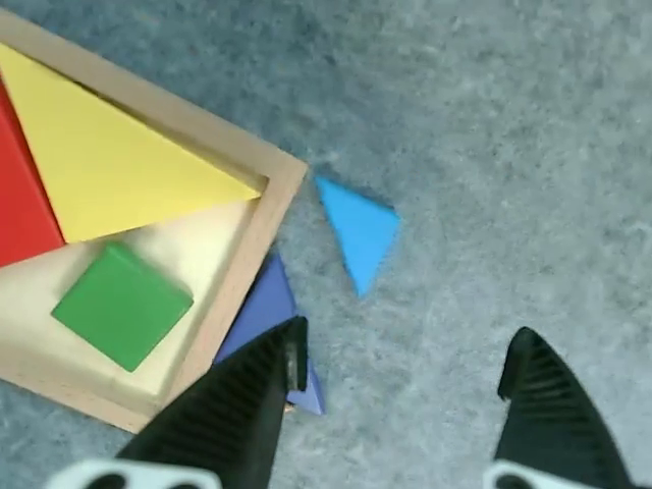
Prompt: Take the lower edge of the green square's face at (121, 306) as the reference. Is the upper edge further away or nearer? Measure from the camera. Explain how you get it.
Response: Normal (right, down, forward): x=0.04, y=0.18, z=-0.98
Result: Nearer.

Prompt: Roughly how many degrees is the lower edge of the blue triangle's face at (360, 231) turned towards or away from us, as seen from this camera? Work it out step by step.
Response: Normal (right, down, forward): x=0.01, y=0.22, z=-0.98
Result: Away by 11°.

